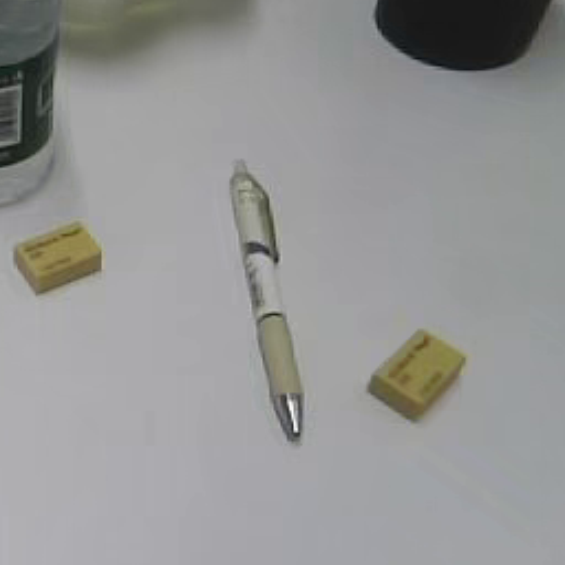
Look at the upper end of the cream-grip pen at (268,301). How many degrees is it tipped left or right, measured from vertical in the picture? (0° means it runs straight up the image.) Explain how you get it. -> Ends: upper (242,160); lower (293,440)
Result: 10° left
